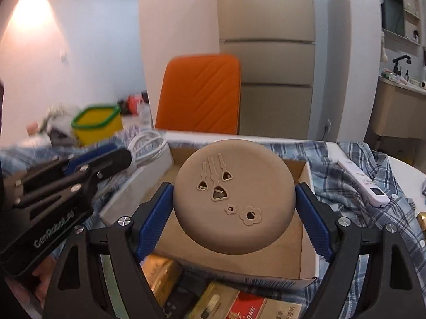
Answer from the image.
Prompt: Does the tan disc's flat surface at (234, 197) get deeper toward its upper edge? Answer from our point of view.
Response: Yes

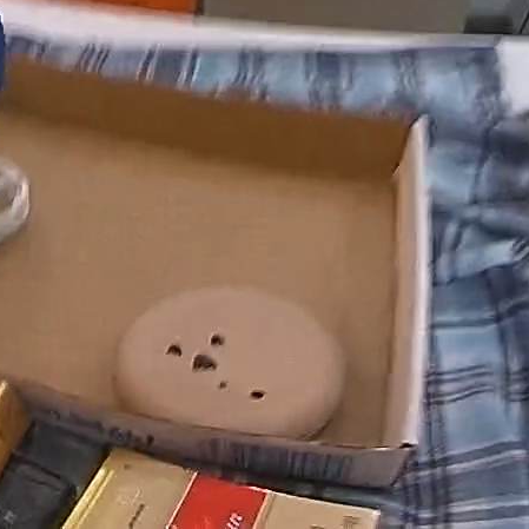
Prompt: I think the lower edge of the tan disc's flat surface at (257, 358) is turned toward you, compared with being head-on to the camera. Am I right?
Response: Yes

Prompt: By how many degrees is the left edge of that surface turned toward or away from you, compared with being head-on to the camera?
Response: 2° toward me

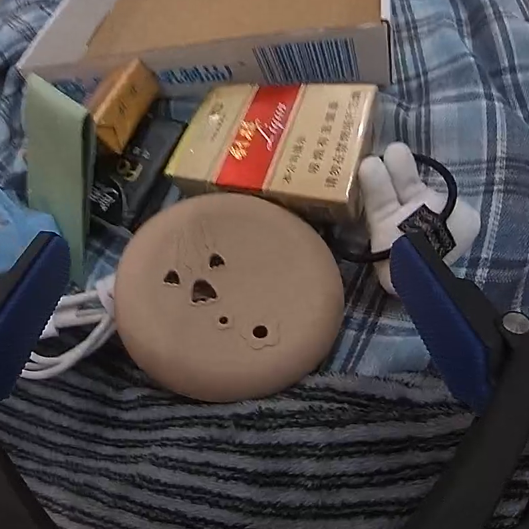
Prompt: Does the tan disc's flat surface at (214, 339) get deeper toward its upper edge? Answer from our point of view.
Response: Yes

